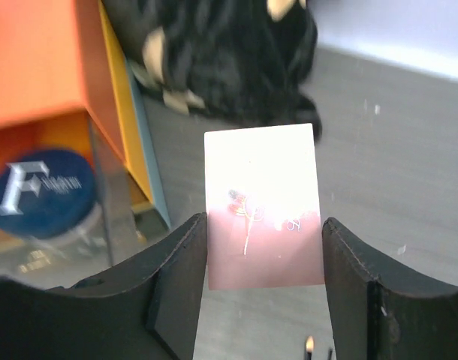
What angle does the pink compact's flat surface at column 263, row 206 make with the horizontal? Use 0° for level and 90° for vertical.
19°

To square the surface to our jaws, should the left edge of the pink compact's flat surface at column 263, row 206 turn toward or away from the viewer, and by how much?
turn it toward the viewer by 4°

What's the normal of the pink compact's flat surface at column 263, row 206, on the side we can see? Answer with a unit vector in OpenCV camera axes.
[-0.19, -0.17, -0.97]

